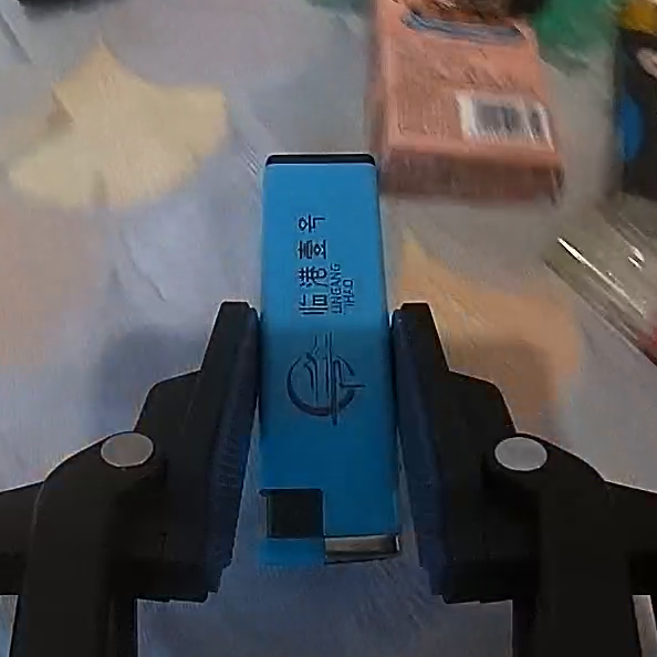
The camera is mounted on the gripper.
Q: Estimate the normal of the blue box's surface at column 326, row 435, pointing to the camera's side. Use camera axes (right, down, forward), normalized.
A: [0.02, -0.26, -0.96]
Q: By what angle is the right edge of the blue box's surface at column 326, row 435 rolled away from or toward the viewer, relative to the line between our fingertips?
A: 0 degrees
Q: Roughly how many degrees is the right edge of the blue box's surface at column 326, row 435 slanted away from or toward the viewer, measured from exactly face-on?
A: 1 degree away
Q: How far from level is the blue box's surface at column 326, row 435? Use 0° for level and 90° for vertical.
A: 8 degrees
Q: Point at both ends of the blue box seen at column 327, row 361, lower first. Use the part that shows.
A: column 327, row 564 and column 328, row 156
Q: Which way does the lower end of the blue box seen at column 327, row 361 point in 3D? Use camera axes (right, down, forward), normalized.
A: [0.00, 0.96, -0.30]
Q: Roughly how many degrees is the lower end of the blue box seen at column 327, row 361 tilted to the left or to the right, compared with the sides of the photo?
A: 0 degrees
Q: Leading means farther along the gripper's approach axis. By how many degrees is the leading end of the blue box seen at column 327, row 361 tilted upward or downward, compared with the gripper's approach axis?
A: 42 degrees up
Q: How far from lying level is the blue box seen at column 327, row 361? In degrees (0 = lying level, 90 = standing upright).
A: 3 degrees
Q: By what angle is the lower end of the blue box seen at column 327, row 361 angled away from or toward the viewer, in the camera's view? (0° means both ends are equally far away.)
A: 16 degrees toward
